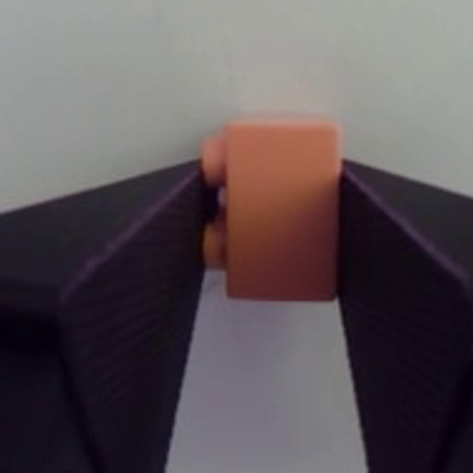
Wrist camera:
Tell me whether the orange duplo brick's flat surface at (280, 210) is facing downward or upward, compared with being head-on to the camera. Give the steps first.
Normal (right, down, forward): [-0.11, 0.24, -0.96]
Result: Down.

